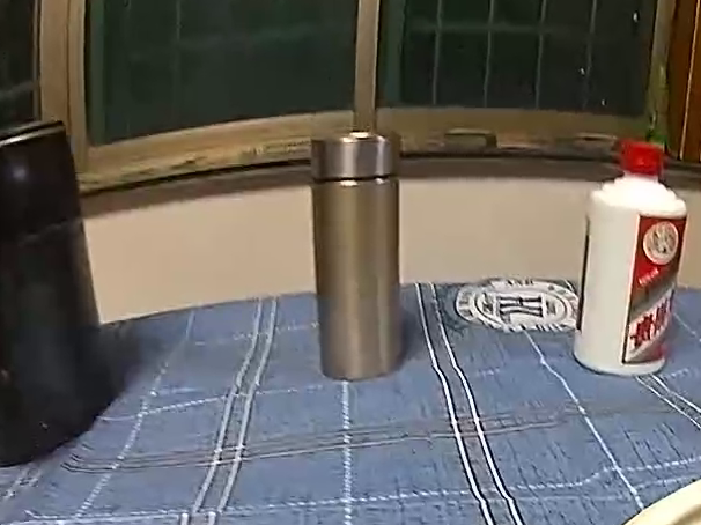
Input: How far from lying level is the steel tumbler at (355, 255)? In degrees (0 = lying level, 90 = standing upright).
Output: 87°
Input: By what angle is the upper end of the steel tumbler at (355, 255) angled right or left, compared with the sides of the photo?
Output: left by 3°
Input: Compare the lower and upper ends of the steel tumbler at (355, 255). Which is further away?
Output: lower
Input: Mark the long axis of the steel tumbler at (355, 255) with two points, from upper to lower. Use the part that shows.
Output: (351, 132) and (364, 378)
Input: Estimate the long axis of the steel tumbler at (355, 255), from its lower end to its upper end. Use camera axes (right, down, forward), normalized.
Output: (-0.08, -0.98, -0.20)
